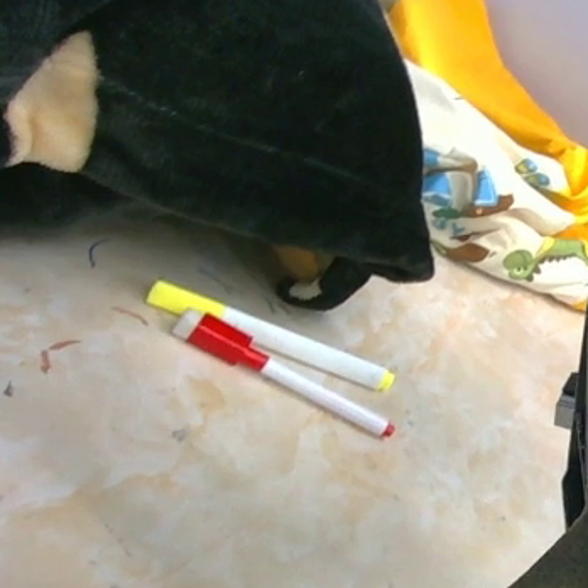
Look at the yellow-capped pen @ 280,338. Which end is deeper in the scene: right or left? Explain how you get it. Ends: right 391,385; left 152,284
Axis, left to right (right, down, forward): (0.87, 0.43, 0.23)
Result: The right end
